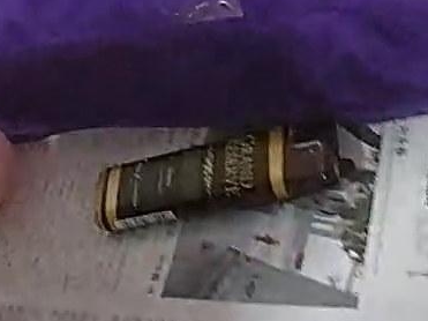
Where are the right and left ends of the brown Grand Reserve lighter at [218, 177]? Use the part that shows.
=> [344, 154] and [93, 202]
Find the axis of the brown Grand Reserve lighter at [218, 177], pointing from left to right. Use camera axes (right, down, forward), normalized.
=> (0.93, -0.18, -0.33)
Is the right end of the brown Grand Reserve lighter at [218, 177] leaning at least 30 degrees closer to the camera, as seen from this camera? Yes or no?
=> no
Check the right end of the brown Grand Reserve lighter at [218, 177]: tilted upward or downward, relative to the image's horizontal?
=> upward
